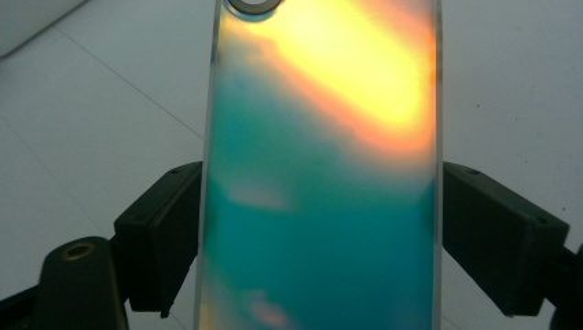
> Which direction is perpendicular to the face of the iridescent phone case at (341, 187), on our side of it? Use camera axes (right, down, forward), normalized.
[-0.04, -0.10, -0.99]
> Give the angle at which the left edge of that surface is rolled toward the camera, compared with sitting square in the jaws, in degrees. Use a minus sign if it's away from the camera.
-3
